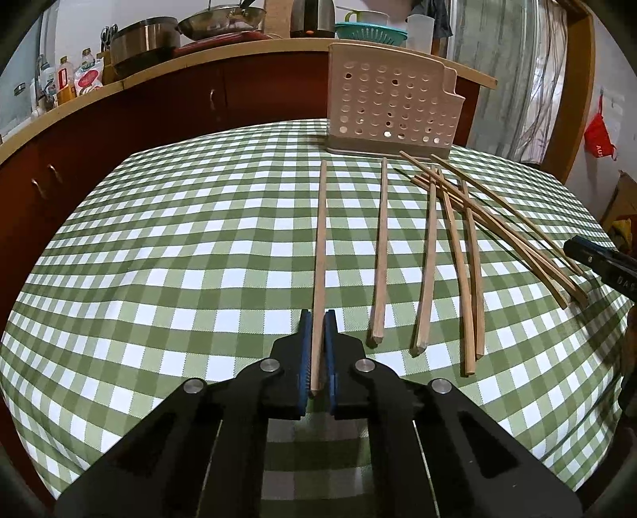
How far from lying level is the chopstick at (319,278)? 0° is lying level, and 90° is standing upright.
1°
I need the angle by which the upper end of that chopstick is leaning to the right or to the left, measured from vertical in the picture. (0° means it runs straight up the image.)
2° right
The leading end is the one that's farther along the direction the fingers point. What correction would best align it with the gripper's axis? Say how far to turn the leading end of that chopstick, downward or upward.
Turn it 30° down
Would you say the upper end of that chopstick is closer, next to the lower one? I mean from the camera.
No
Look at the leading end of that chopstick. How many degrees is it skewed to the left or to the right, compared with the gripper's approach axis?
2° right
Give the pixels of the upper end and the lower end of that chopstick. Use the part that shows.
(323,159) and (315,395)
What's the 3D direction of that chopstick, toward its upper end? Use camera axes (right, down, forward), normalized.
(0.03, -0.71, 0.70)
